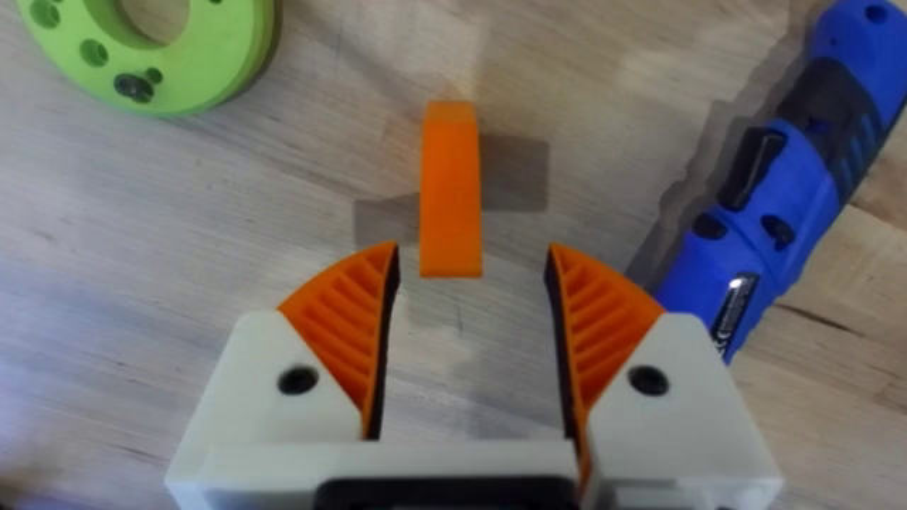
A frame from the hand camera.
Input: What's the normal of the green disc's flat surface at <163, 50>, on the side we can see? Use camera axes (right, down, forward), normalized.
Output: x=0.02, y=0.39, z=-0.92
